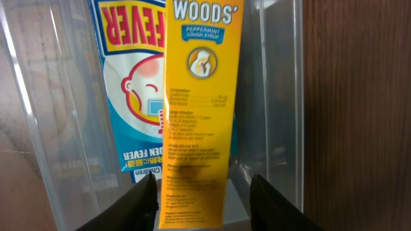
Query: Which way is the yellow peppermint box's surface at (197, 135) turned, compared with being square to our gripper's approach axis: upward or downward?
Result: Up.
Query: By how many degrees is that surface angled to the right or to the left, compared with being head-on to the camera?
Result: 8° right.
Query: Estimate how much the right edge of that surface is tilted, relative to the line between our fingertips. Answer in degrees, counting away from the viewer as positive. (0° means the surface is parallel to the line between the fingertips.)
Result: 10
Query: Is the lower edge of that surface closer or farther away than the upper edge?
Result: Farther away.
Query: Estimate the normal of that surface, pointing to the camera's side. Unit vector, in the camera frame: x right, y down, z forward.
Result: (0.17, 0.18, -0.97)
